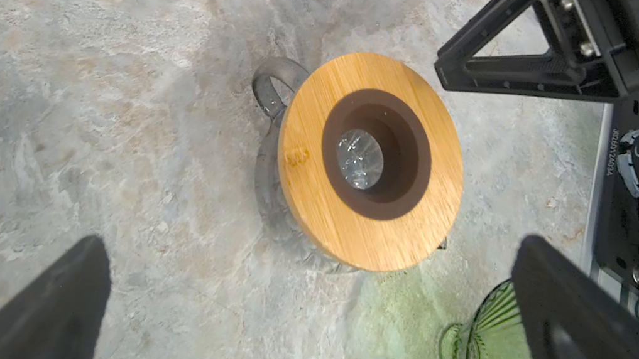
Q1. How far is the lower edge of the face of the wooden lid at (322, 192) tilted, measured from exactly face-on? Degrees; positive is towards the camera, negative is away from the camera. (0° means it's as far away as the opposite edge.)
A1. 5

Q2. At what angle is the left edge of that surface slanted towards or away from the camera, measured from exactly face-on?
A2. 17° towards.

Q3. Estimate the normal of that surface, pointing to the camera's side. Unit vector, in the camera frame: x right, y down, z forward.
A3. (0.29, -0.11, -0.95)

